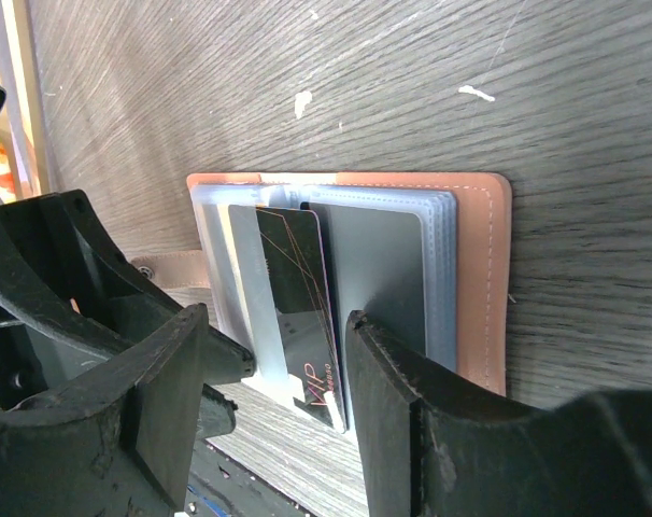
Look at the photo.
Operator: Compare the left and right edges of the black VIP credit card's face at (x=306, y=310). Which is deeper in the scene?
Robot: Left
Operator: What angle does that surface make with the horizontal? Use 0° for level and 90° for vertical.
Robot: 2°
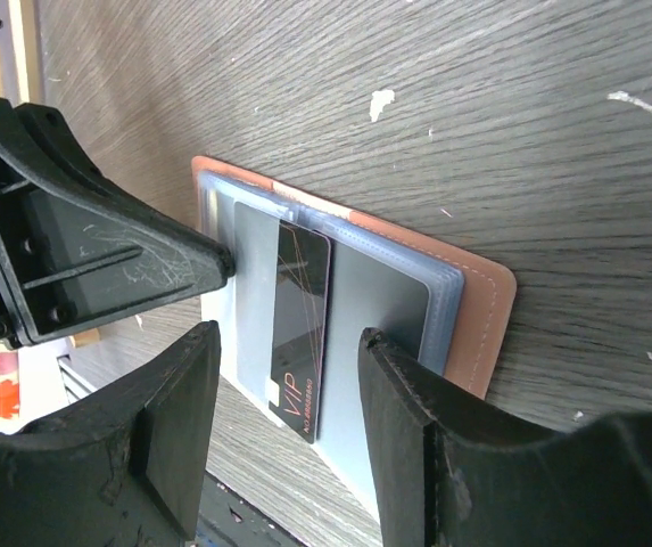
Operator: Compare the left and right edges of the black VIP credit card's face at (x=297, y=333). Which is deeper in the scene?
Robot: Left
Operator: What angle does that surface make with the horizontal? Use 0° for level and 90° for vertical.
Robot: 4°
